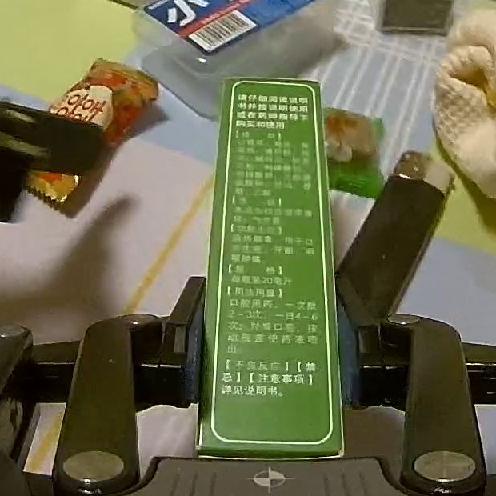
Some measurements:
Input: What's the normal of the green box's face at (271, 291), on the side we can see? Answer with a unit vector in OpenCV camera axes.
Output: [-0.04, -0.52, -0.85]
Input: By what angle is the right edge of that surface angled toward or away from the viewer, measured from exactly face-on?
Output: 1 degree toward
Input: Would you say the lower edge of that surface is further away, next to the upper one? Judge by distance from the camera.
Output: Nope
